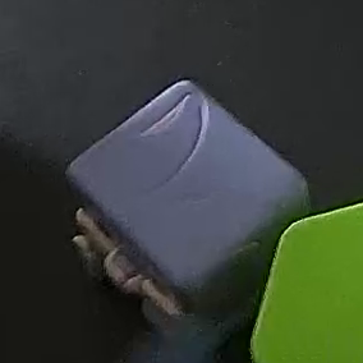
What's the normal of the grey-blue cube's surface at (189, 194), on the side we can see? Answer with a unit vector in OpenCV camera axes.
x=-0.13, y=-0.51, z=-0.85
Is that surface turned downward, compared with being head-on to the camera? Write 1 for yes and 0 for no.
0
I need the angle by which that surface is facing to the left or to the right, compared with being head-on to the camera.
8 degrees left.
